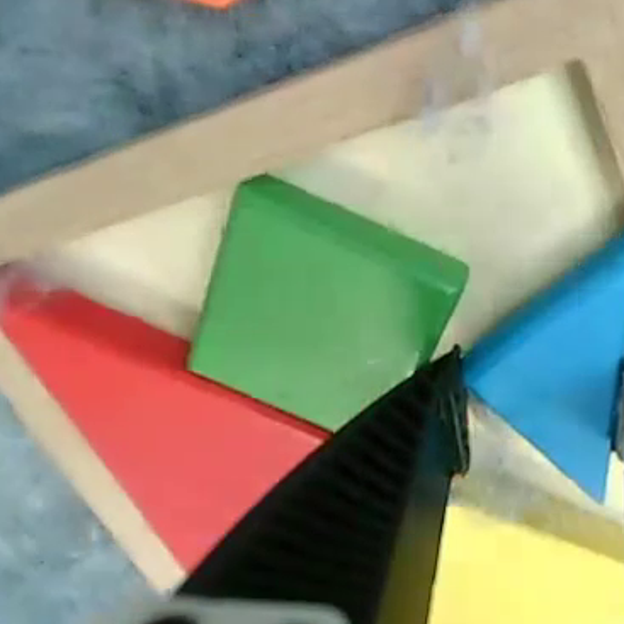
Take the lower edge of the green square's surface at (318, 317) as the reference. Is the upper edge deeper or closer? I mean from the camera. closer
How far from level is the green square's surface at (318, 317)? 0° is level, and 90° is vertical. 1 deg
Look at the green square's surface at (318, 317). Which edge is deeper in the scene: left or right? the left edge
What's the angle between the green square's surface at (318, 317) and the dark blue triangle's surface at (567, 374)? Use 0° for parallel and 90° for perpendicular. 3 deg
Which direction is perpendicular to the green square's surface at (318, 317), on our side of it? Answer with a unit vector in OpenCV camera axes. (-0.34, 0.48, -0.81)
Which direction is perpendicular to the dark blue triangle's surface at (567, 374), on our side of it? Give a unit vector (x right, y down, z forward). (-0.29, 0.47, -0.84)
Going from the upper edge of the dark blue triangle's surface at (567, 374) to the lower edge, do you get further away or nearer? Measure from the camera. further away
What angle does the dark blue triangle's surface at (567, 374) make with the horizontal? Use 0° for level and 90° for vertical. 3 deg
